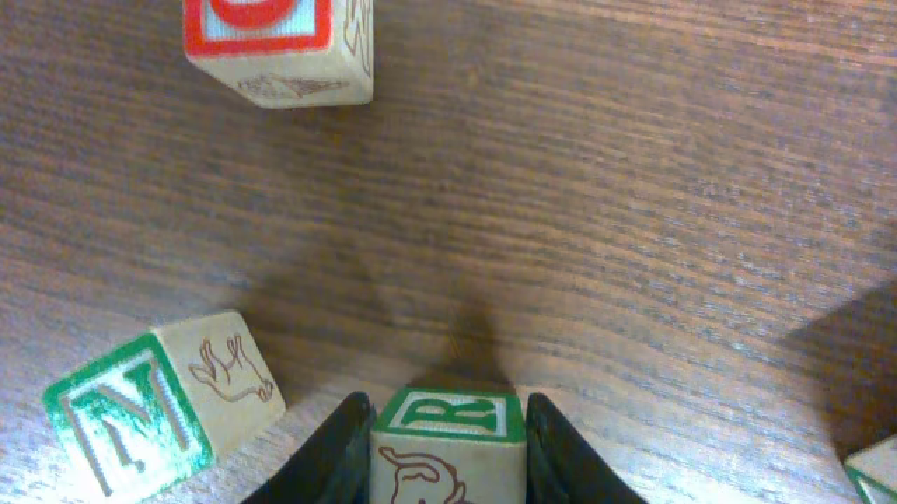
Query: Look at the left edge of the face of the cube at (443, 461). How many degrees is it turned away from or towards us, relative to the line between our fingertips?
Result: away by 3 degrees
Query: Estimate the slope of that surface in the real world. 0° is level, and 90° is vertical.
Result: 2 degrees
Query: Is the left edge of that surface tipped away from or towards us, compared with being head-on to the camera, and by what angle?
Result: away by 4 degrees
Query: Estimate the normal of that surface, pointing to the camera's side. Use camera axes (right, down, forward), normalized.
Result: [-0.06, -0.01, -1.00]
